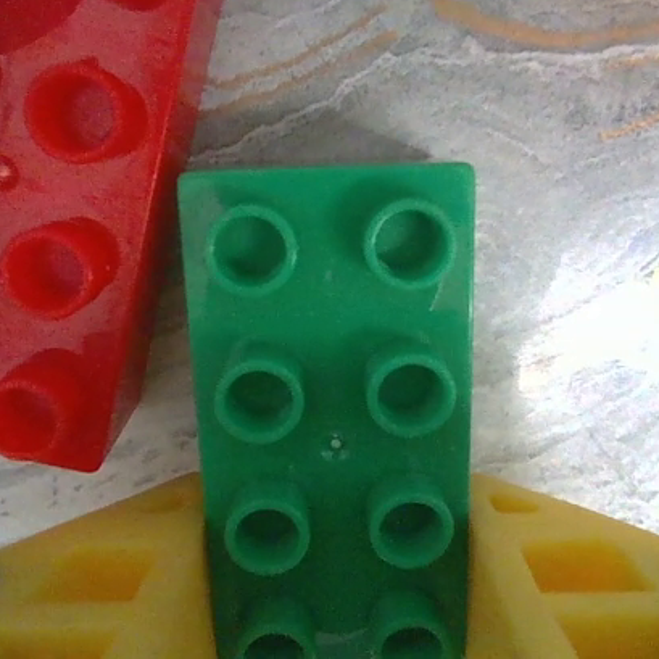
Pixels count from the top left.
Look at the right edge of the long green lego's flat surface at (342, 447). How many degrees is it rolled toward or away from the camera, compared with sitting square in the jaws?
Away by 3 degrees.

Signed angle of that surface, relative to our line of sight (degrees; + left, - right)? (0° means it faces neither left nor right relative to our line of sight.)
-4

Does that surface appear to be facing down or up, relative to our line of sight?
Down.

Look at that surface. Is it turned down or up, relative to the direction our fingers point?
Up.

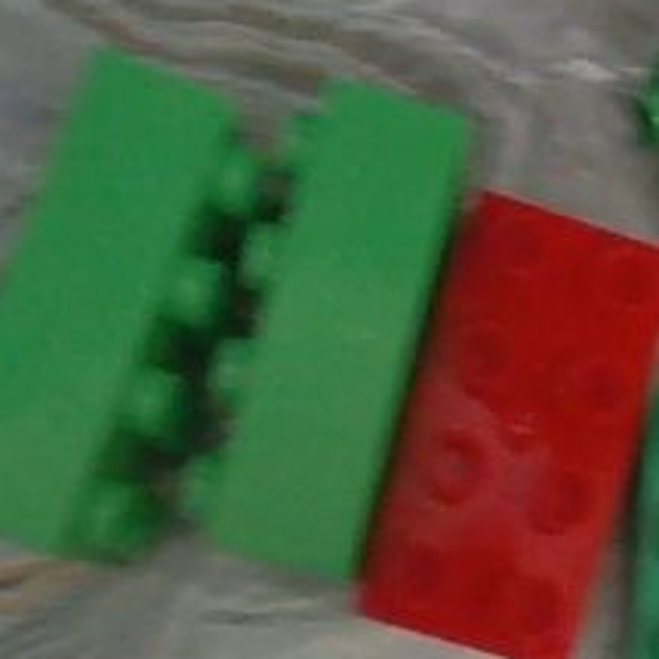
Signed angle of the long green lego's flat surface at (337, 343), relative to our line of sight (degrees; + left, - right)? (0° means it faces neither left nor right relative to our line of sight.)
4

